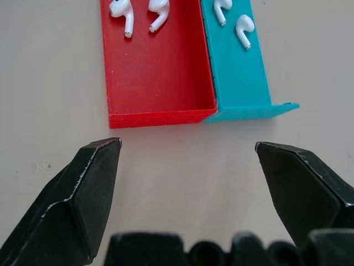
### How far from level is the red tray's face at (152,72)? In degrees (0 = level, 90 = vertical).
2°

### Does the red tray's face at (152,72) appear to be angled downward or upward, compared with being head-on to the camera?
up

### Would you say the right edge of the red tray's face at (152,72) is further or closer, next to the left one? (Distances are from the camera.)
further

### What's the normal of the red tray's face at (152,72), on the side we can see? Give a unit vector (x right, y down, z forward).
x=0.27, y=-0.22, z=-0.94

